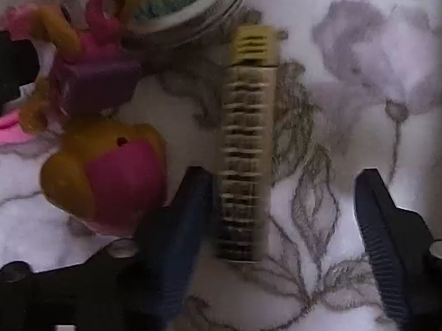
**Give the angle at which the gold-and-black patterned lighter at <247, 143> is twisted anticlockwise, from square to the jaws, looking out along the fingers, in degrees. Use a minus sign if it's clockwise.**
-1

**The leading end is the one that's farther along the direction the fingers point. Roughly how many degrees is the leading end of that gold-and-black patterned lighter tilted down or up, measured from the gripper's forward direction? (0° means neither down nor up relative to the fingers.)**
Up by 55 deg.

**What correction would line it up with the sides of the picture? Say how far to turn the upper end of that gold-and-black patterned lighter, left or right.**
Turn it left by 2 deg.

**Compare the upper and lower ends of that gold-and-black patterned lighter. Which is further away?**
Upper.

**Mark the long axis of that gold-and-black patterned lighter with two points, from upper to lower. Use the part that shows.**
<252, 24> and <244, 262>

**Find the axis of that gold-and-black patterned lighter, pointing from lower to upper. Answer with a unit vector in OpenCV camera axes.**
x=0.05, y=-0.99, z=0.10

